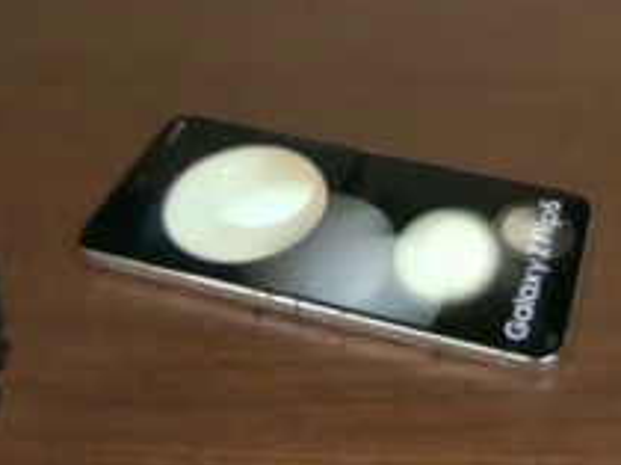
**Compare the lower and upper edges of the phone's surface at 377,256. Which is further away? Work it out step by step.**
Normal (right, down, forward): x=-0.11, y=-0.67, z=-0.74
Result: Upper.

